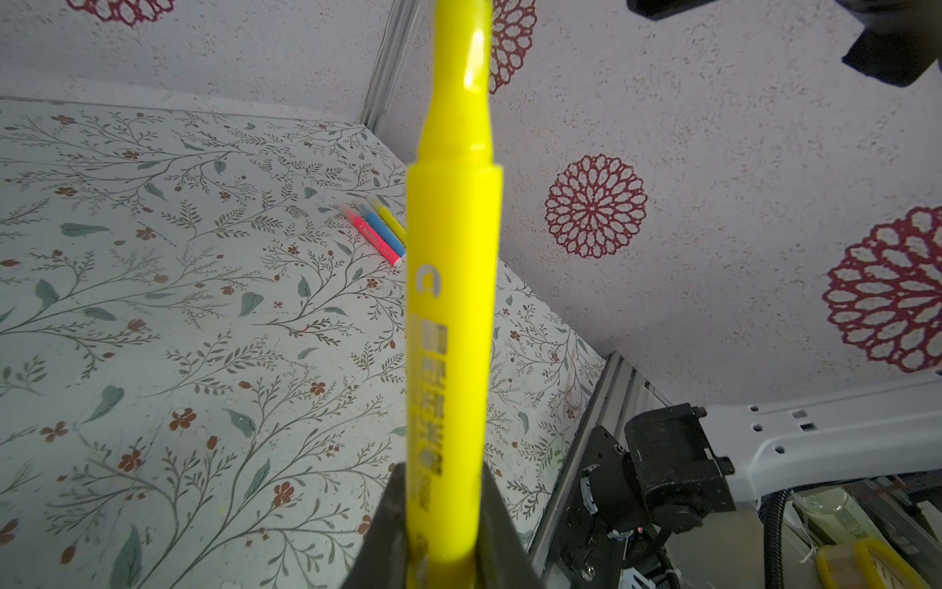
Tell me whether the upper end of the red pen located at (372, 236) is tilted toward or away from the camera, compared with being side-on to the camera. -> Away
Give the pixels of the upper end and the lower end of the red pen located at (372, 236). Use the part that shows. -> (343, 207) and (399, 264)
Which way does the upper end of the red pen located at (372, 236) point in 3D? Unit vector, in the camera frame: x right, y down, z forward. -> [-0.73, -0.67, 0.16]
